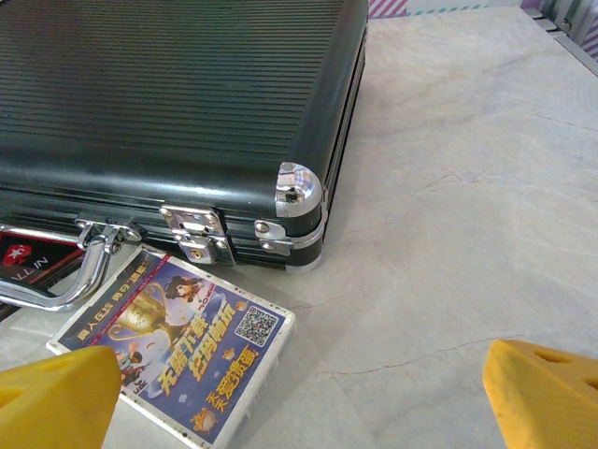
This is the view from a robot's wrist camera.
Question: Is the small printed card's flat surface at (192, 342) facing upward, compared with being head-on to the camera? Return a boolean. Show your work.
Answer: Normal (right, down, forward): (-0.06, -0.62, -0.78)
Result: True

